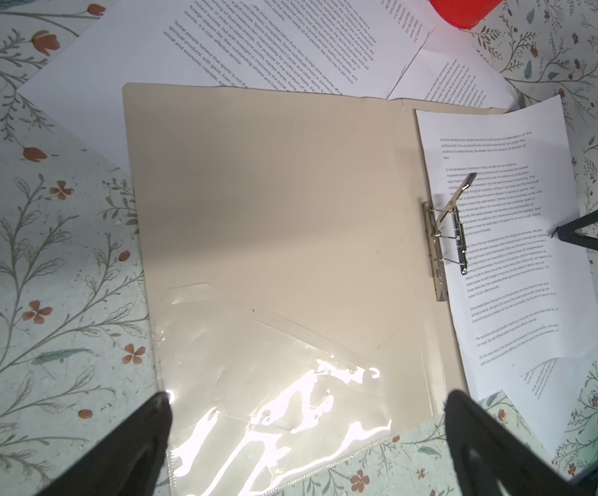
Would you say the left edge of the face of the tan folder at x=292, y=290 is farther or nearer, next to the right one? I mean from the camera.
nearer
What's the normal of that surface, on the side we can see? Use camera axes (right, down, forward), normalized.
(0.33, -0.09, -0.94)
